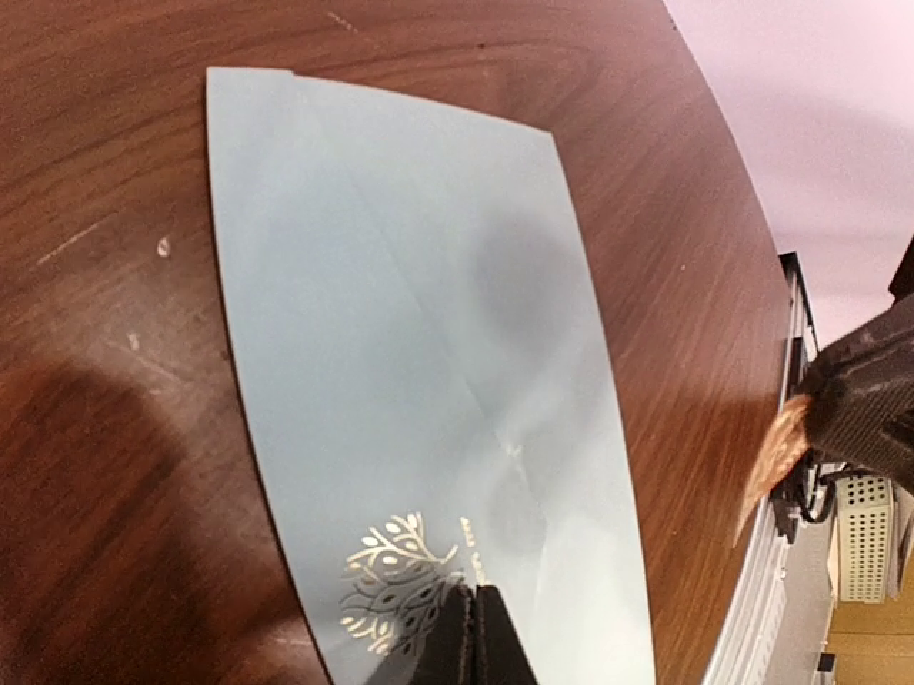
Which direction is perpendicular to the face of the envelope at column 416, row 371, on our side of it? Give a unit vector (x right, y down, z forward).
[0.64, -0.17, -0.75]
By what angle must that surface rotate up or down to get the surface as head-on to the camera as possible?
Turn it down by 9 deg
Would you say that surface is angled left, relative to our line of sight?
No
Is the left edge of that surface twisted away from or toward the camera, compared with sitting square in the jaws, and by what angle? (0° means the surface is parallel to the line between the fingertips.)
Toward by 42 deg
